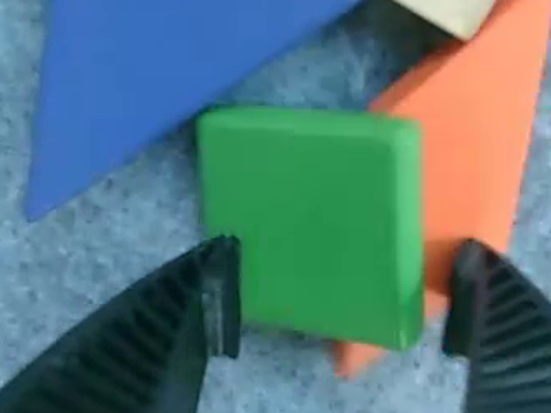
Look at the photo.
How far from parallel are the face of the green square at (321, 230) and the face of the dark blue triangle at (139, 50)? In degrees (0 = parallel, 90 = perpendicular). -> 25 degrees
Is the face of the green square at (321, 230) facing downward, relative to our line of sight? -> Yes
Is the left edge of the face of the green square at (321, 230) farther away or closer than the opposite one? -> Farther away
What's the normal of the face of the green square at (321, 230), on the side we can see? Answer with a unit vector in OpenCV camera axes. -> [-0.47, 0.40, -0.79]
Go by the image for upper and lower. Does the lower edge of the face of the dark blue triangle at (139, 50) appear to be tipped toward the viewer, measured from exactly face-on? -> No
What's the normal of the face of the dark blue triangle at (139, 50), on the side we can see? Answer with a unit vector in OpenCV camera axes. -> [-0.06, 0.36, -0.93]
